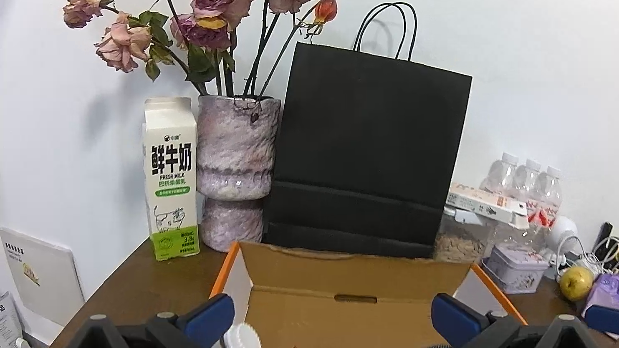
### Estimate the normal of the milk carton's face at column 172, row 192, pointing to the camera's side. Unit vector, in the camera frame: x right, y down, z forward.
(0.56, 0.26, -0.79)

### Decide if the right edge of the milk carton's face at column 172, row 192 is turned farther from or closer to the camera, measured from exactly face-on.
farther from the camera

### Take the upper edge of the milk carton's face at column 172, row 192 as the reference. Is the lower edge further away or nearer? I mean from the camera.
further away

